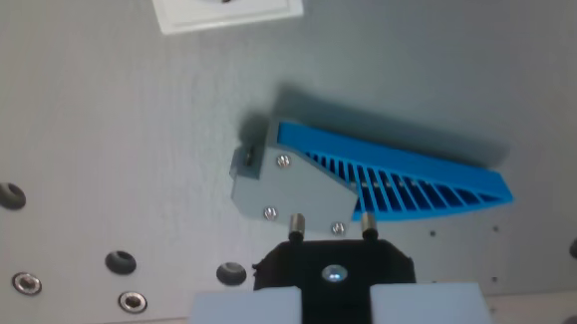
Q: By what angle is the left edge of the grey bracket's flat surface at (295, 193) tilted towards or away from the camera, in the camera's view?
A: 2 deg away
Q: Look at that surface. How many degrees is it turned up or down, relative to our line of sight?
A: 30 deg down
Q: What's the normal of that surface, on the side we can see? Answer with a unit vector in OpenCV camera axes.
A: (-0.04, 0.45, -0.89)
